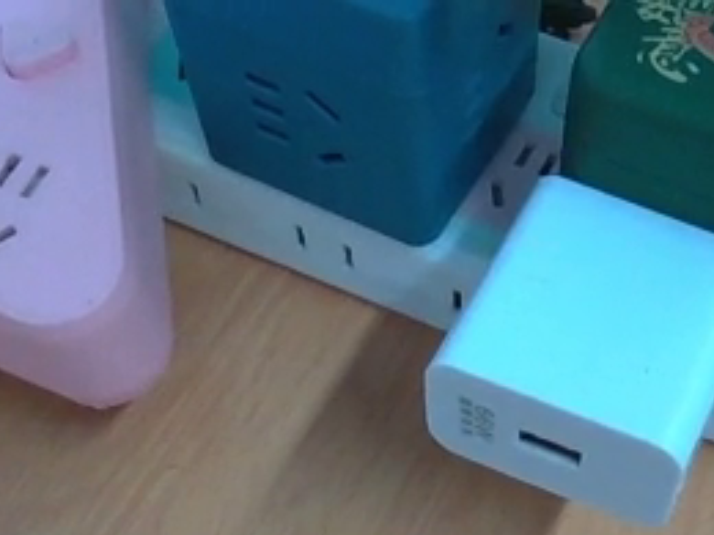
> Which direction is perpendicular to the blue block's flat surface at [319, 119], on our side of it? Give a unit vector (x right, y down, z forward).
[-0.48, 0.70, -0.52]
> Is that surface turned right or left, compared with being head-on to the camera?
Left.
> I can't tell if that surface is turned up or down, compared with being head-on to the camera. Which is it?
Down.
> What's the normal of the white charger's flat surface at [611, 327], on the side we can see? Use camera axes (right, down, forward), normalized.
[-0.07, -0.66, -0.74]
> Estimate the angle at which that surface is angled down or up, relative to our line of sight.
Up by 39°.
